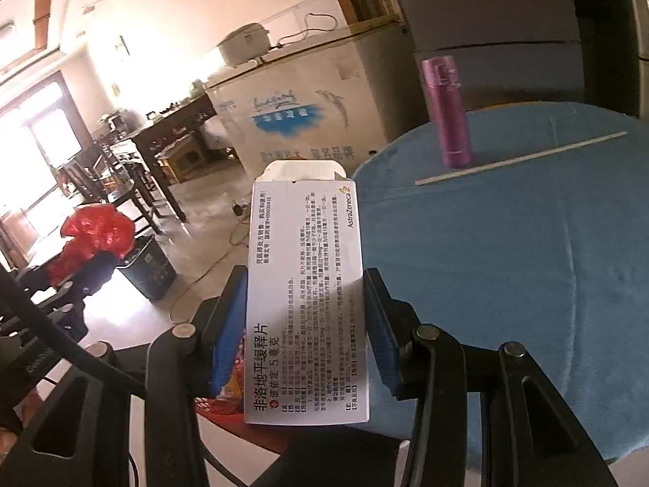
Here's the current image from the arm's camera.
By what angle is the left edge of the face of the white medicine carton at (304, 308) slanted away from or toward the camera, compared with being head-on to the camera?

0 degrees

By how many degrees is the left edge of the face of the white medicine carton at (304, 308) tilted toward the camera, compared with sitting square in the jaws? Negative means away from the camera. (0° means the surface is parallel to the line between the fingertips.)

-1

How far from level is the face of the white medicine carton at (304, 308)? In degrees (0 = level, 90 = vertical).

39 degrees

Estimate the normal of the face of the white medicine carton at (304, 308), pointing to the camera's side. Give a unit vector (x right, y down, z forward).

(0.06, -0.29, -0.95)

